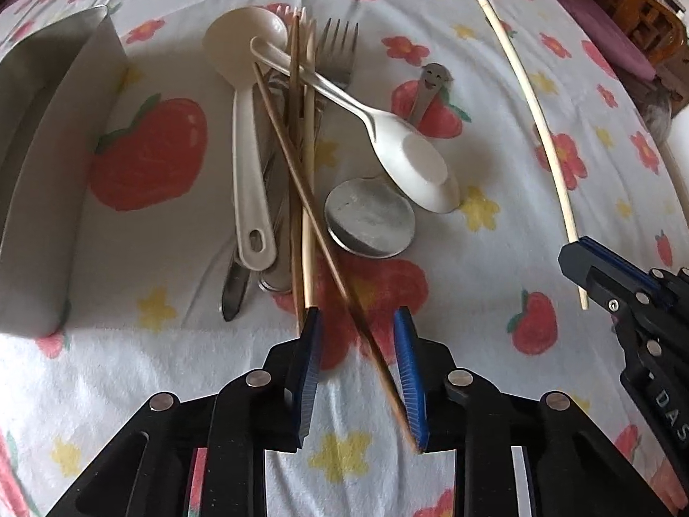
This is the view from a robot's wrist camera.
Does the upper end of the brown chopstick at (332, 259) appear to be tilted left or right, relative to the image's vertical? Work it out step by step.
Ends: upper (253, 64); lower (420, 449)
Result: left
